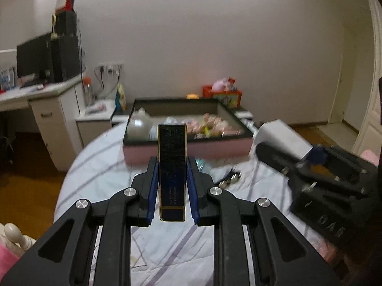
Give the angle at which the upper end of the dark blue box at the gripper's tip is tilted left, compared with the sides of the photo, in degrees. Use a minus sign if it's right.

1

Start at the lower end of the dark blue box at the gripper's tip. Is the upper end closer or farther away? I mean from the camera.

closer

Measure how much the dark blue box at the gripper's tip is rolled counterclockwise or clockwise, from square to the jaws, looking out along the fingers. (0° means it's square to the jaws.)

1 deg counterclockwise

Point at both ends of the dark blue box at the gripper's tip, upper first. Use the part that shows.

(172,123) and (173,221)

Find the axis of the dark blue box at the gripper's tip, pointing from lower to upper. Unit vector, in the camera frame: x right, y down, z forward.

[0.00, -0.98, -0.18]

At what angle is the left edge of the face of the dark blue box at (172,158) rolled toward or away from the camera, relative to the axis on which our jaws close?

2 deg away from the camera

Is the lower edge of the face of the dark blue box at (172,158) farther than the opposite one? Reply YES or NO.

YES

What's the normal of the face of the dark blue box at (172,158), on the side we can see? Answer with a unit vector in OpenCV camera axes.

[0.11, 0.16, -0.98]

